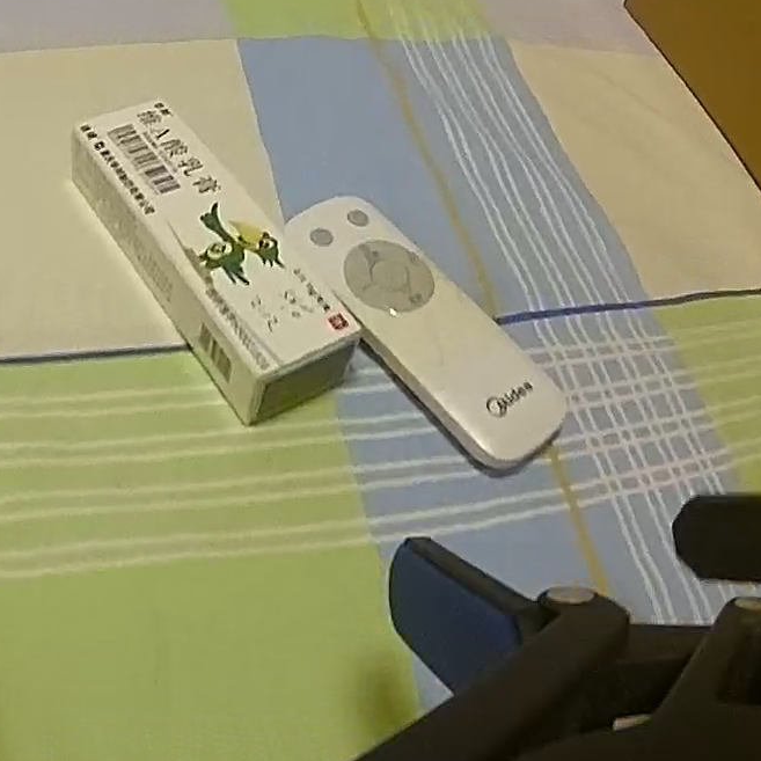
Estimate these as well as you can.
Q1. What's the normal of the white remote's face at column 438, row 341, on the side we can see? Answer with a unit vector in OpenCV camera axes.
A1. (0.23, -0.54, -0.81)

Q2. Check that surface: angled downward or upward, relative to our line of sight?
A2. upward

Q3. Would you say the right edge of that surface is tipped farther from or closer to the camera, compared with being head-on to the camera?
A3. farther from the camera

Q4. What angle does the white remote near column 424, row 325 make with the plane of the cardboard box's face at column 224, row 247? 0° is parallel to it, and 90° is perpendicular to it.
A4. 0 deg

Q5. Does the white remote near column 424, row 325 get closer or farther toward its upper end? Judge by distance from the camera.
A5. farther

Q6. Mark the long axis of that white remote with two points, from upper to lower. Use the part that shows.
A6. column 309, row 200 and column 534, row 454

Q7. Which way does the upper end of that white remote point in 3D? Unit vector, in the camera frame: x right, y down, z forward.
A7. (-0.61, -0.73, 0.31)

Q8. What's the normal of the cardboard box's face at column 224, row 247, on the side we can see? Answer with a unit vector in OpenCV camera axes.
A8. (0.25, -0.55, -0.80)

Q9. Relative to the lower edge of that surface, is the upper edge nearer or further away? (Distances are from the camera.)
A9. further away

